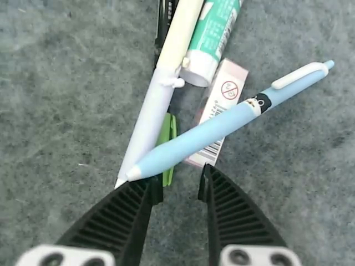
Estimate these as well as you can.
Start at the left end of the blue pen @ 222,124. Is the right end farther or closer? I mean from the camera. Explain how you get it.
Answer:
Ends: right 333,61; left 127,179
Axis, left to right (right, down, forward): [0.84, -0.46, 0.27]
Result: Farther.
